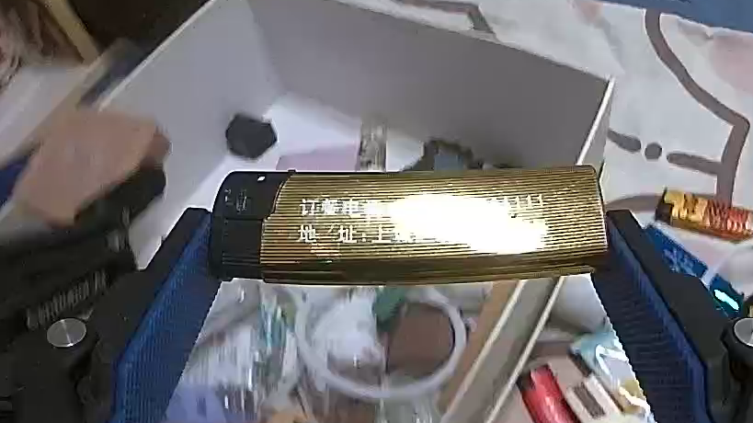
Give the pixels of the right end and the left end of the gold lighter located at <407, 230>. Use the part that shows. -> <605, 220> and <210, 227>
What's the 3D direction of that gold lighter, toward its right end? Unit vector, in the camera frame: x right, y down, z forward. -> (1.00, -0.01, -0.07)
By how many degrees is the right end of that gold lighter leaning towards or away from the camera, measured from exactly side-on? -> towards by 1 degree
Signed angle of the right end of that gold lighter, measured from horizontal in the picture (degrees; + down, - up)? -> -1
